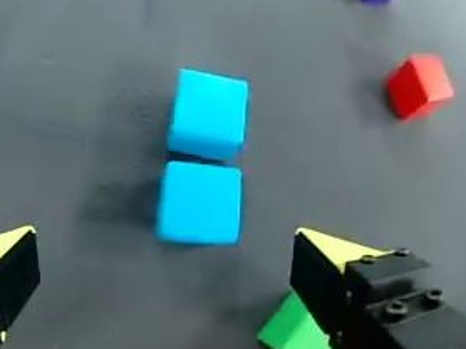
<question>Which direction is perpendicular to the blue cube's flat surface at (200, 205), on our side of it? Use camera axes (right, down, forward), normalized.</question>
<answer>[0.28, -0.22, -0.93]</answer>
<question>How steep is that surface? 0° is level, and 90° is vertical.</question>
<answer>1°</answer>
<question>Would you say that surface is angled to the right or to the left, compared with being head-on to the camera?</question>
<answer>right</answer>
